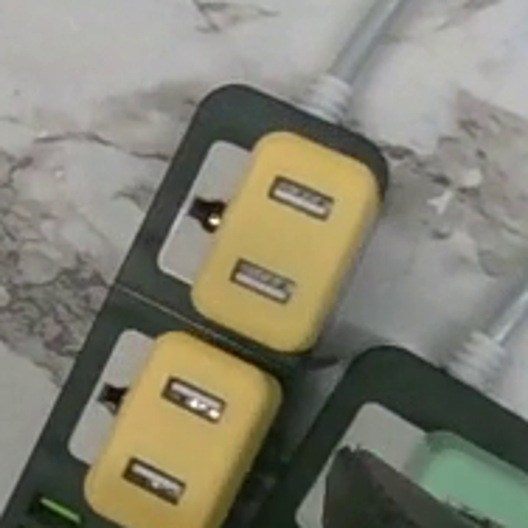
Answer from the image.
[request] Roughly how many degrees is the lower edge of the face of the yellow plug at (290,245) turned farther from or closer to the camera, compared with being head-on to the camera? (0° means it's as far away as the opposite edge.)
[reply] Closer by 3 deg.
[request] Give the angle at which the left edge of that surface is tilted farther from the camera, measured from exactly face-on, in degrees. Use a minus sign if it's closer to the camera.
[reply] 3
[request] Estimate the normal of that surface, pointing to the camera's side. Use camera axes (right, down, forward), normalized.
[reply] x=-0.08, y=-0.04, z=-1.00
